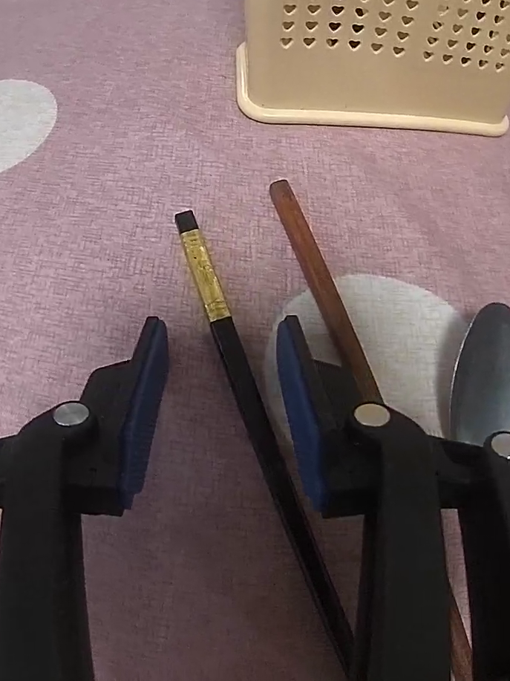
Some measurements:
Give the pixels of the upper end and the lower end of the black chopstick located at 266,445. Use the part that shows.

182,211 and 355,668

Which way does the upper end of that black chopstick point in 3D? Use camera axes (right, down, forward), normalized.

x=-0.34, y=-0.89, z=0.29

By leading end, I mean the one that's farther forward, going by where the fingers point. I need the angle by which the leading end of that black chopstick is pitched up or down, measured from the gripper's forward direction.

39 degrees up

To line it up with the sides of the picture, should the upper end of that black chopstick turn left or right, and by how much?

turn it 21 degrees right

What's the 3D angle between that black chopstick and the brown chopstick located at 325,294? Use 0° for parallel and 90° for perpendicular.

2 degrees

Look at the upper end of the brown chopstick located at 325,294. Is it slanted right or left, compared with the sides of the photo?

left

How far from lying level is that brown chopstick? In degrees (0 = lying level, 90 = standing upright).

2 degrees

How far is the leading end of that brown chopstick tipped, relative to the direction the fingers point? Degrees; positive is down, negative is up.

-39

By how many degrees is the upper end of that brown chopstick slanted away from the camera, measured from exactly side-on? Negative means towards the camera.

21

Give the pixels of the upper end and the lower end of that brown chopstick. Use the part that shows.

273,181 and 374,408

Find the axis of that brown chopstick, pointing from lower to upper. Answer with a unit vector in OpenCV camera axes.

x=-0.32, y=-0.90, z=0.30

